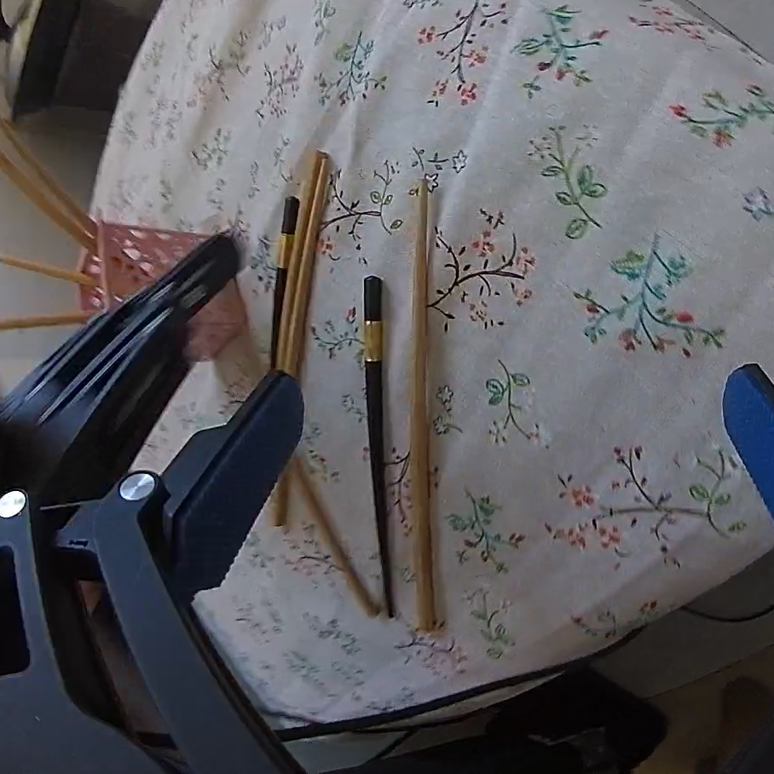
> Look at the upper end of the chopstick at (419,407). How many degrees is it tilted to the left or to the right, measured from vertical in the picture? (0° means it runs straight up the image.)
0 degrees
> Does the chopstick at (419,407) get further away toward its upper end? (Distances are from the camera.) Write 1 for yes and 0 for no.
0
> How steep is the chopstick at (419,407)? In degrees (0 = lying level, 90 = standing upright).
0 degrees
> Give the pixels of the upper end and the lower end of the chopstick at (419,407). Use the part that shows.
(424,180) and (427,631)
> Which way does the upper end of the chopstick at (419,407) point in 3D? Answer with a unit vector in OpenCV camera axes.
(0.00, -0.98, -0.22)
